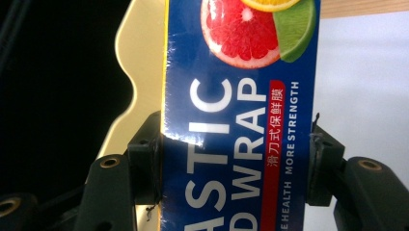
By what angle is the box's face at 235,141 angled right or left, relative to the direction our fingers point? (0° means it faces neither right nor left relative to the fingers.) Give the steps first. Normal (right, down, forward): [-0.06, 0.04, -1.00]
Fingers: [-0.01, -0.31, 0.95]
Result: 4° left
